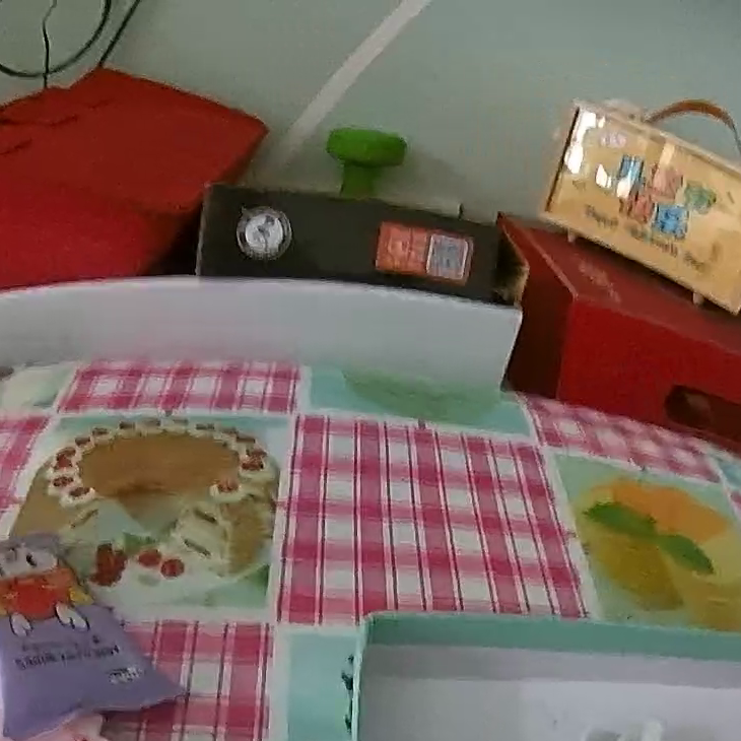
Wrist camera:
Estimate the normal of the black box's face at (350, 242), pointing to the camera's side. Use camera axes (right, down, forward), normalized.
(0.19, 0.18, -0.97)
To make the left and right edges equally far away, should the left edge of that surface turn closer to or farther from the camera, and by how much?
turn it 9° farther from the camera
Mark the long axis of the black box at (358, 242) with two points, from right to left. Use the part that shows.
(517, 275) and (196, 229)
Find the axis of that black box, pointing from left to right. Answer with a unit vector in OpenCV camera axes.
(0.97, 0.13, 0.21)
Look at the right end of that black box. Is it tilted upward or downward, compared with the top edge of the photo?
downward
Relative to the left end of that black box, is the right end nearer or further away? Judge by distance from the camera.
further away
